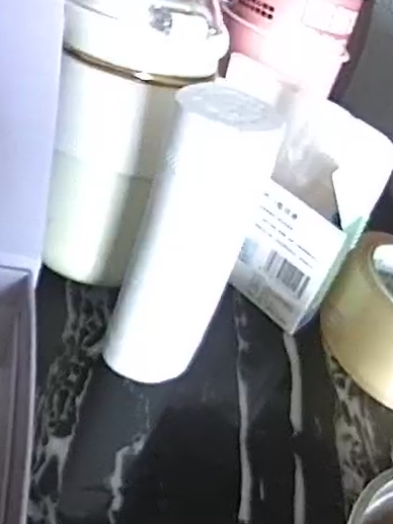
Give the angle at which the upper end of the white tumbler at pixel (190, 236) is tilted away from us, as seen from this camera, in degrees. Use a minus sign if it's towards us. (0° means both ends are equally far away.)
-33
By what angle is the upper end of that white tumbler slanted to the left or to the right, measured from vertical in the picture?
20° to the right
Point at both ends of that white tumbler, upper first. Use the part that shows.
(237, 89) and (132, 380)
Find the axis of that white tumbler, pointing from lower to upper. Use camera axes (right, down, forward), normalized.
(0.33, -0.77, -0.55)
